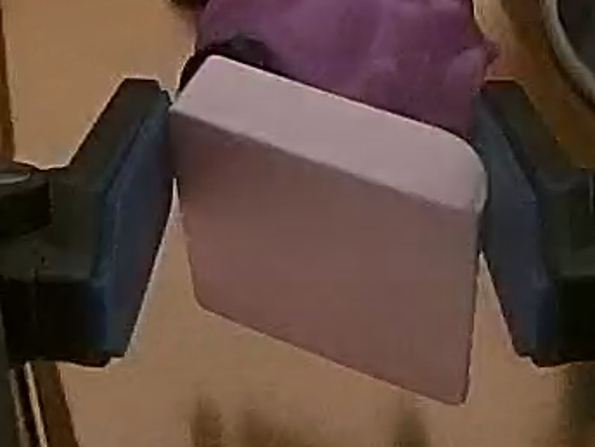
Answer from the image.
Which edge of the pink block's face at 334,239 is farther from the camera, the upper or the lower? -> Lower.
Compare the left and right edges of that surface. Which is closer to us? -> Right.
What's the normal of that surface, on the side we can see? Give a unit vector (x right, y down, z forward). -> (-0.37, 0.64, -0.67)
